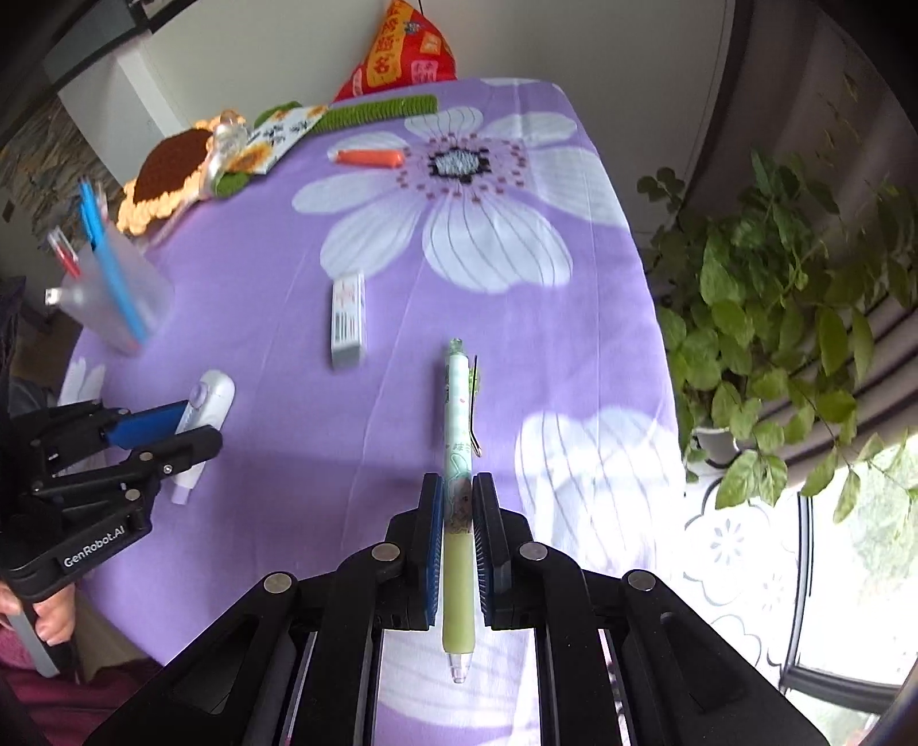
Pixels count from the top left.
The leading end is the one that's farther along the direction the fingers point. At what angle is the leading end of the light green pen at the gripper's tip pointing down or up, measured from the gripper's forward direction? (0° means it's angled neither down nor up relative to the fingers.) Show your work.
Ends: upper column 457, row 339; lower column 460, row 683
Axis, lower to upper (right, down, forward): (-0.01, -0.84, 0.54)
Fingers: (-0.01, -0.20, 0.98)
Result: 46° up

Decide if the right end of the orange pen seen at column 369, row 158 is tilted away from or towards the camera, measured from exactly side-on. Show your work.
Ends: right column 404, row 160; left column 335, row 156
Axis, left to right (right, down, forward): (0.89, 0.37, -0.26)
Result: towards

